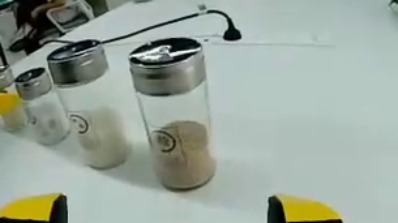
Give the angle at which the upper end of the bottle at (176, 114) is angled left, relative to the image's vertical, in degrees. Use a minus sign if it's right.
7
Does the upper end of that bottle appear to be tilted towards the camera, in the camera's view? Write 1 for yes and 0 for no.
1
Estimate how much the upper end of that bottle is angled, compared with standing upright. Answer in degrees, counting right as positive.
2
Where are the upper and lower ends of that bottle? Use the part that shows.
(166, 38) and (186, 189)
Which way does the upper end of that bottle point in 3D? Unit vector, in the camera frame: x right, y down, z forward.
[-0.07, -0.83, -0.55]
